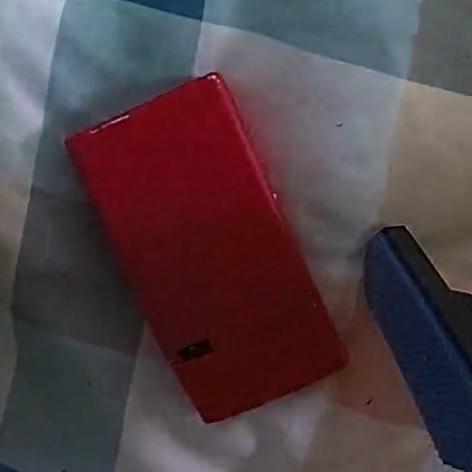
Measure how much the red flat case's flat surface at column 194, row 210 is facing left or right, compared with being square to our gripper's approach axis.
left by 6 deg

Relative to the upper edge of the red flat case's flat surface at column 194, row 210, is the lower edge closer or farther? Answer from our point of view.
farther

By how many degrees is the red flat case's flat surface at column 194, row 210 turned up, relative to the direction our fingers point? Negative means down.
18

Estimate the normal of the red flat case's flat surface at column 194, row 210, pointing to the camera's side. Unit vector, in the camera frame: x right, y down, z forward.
x=0.02, y=0.22, z=-0.97

